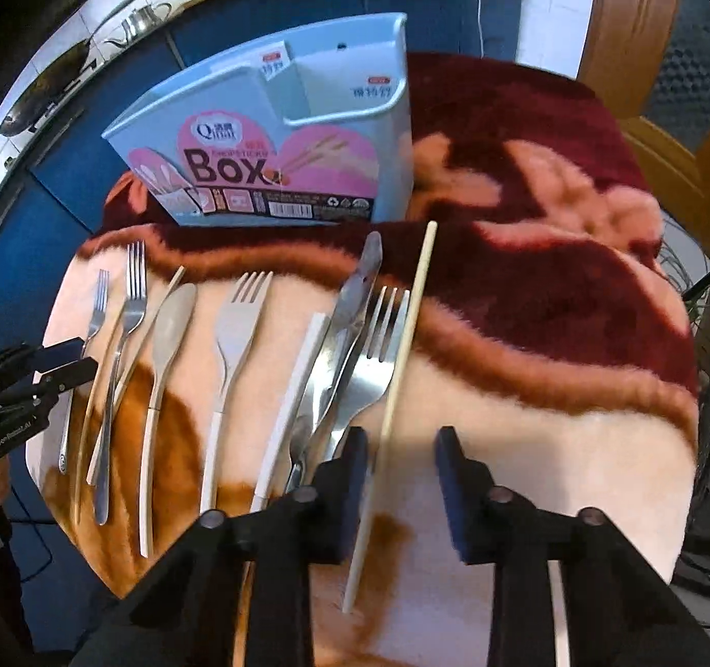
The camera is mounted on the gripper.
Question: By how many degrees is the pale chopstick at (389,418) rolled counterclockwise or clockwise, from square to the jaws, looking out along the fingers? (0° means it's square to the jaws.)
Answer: CW by 14 degrees

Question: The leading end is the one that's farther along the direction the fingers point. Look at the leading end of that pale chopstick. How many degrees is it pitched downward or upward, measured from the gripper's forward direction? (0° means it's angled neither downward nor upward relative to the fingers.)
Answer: Up by 61 degrees

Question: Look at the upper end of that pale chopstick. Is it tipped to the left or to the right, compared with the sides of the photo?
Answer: Right

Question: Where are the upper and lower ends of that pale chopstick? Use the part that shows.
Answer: (432,221) and (345,613)

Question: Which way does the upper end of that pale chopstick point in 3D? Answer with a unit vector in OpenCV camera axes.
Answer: [0.25, -0.93, 0.27]

